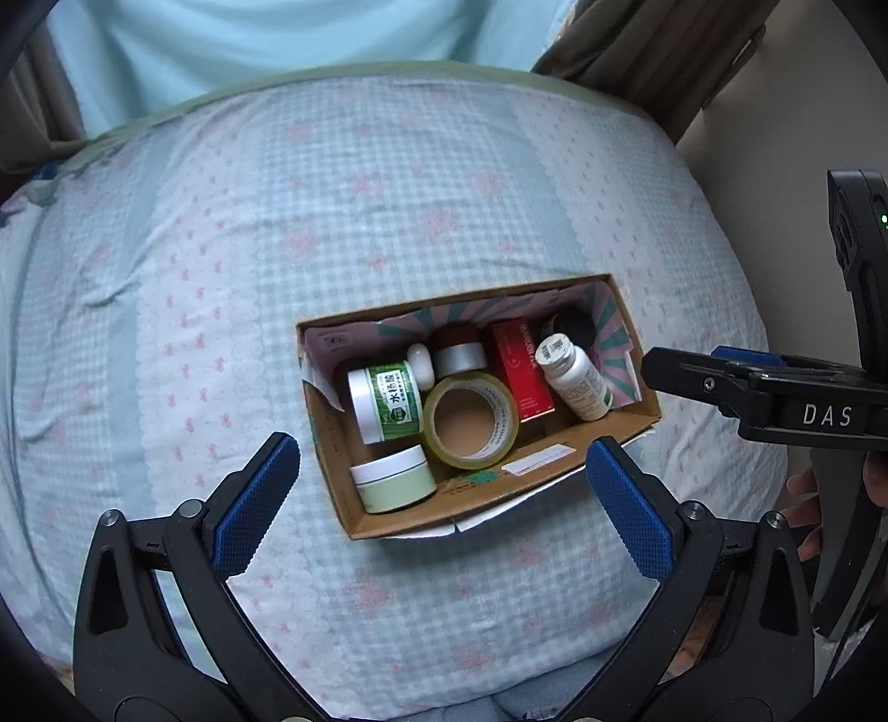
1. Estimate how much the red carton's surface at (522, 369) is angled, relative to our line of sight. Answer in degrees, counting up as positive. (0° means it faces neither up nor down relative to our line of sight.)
12
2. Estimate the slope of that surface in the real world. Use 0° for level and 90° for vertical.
2 degrees
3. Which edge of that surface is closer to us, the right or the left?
the left edge
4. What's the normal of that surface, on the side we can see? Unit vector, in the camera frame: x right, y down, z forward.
(0.16, -0.22, -0.96)
